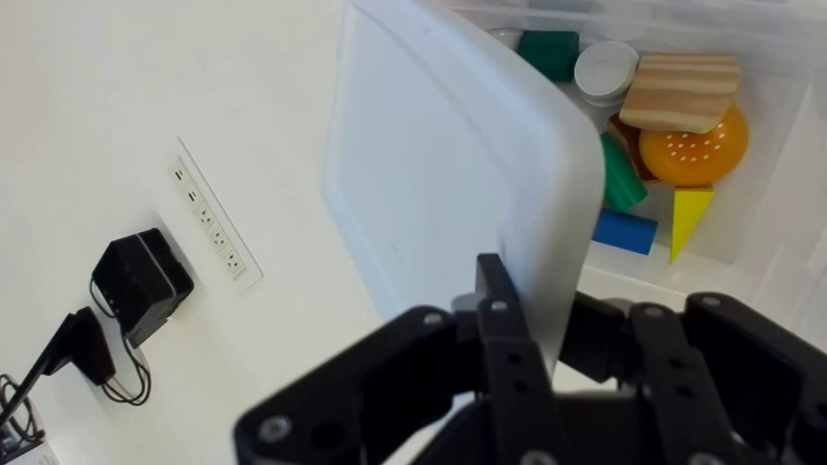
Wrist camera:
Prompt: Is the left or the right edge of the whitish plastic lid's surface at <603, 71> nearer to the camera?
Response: The right edge.

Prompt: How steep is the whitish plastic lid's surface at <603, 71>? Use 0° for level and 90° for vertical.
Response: 16 degrees.

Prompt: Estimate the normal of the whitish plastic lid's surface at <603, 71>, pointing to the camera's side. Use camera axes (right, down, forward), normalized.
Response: x=-0.48, y=-0.02, z=-0.88

